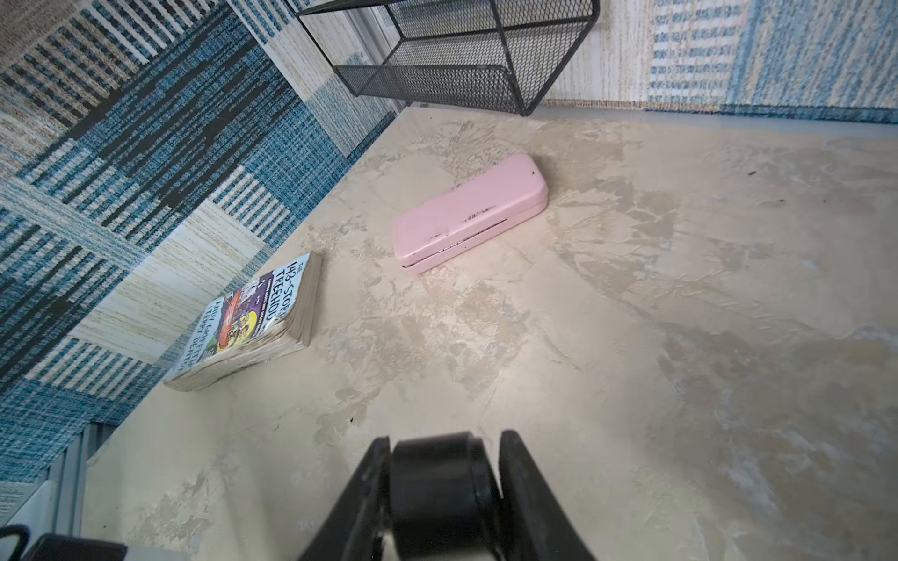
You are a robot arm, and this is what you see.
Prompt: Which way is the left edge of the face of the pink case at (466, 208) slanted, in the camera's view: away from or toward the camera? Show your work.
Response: Normal (right, down, forward): [-0.41, -0.52, -0.75]
Result: Away

